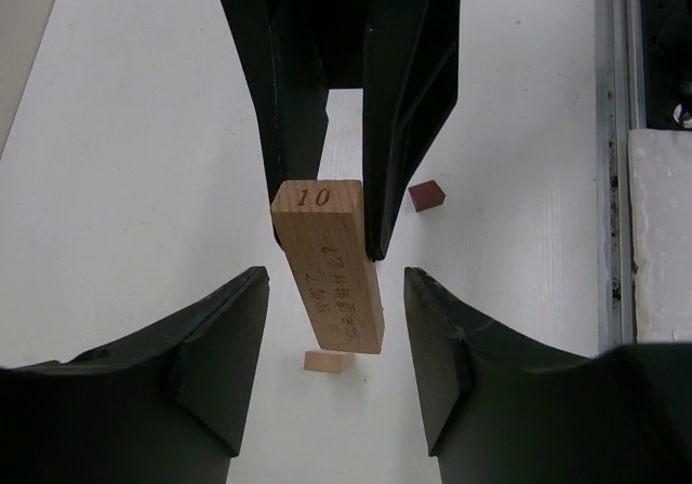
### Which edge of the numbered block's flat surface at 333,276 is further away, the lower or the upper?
The lower edge

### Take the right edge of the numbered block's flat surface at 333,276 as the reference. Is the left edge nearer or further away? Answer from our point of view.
Further away

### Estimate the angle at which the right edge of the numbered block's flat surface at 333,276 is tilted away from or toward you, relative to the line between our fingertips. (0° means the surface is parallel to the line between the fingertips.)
Toward me by 12 deg

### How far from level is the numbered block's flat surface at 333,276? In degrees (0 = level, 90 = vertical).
60 deg

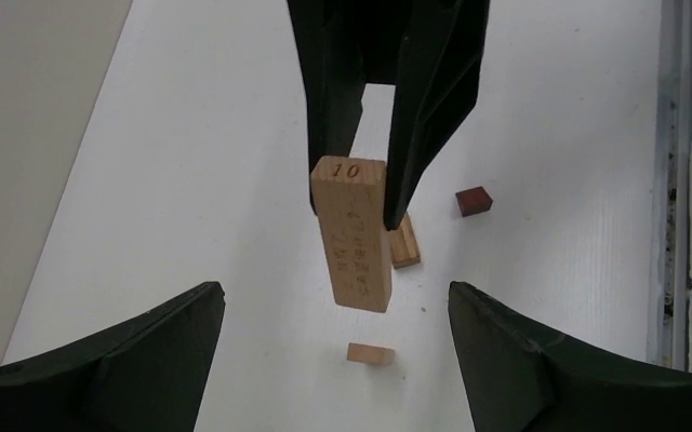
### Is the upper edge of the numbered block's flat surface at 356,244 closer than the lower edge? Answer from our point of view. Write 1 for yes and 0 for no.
1

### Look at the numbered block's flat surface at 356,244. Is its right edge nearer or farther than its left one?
Nearer

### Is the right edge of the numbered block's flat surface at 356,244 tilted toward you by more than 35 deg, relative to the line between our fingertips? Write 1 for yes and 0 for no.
0

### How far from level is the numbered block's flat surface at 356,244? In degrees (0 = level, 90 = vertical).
61 deg

